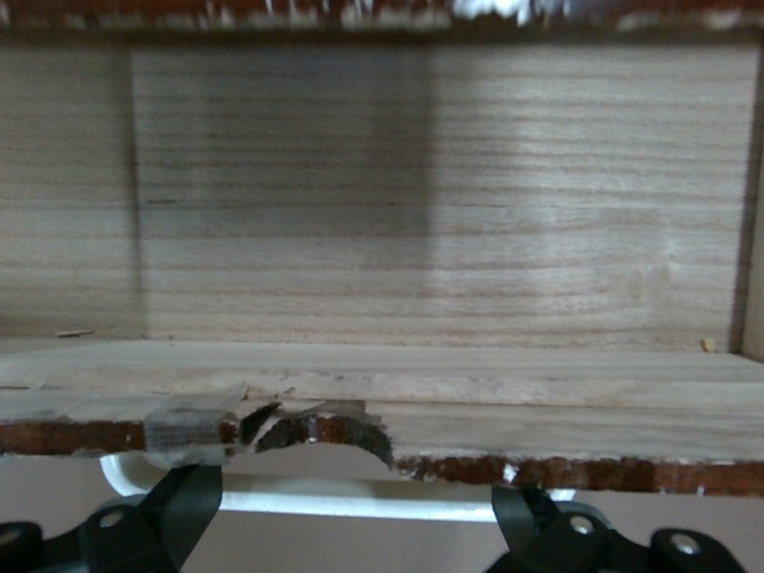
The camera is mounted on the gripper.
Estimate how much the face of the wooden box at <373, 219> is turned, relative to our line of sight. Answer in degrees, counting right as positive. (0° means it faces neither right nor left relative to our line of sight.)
-4
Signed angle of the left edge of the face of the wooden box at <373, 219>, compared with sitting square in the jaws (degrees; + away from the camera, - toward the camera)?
2
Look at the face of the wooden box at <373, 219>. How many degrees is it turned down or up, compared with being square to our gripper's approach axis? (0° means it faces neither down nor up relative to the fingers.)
4° down.
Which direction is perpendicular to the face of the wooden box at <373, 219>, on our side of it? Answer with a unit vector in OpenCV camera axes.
(-0.05, 0.14, -0.99)
